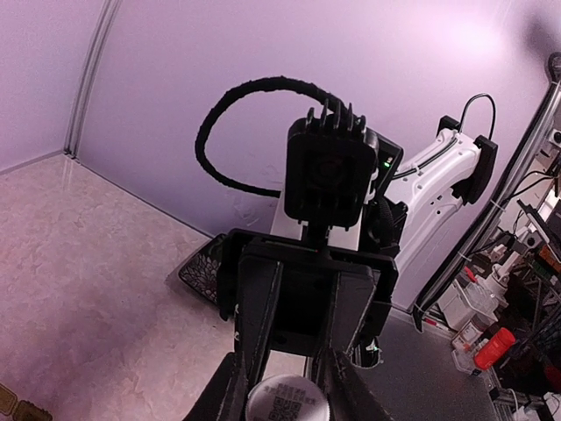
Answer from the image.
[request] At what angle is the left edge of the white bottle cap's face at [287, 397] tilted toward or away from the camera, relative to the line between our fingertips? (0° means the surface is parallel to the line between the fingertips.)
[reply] Toward the camera by 4°.
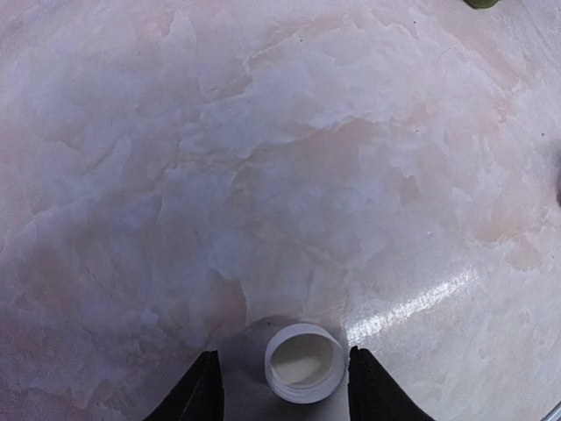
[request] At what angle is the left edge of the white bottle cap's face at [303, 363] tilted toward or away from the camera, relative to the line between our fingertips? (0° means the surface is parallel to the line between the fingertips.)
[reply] Toward the camera by 5°.
